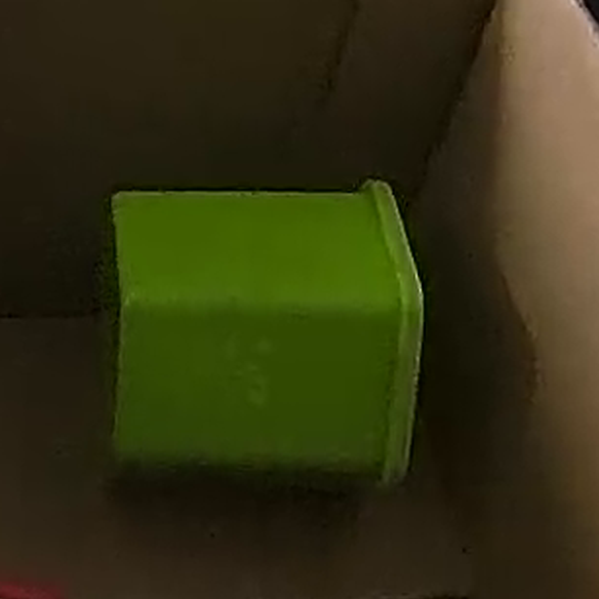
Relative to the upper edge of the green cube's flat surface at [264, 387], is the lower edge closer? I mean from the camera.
no
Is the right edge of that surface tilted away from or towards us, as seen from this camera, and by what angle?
13° away
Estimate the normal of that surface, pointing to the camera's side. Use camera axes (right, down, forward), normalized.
x=0.24, y=0.24, z=-0.94
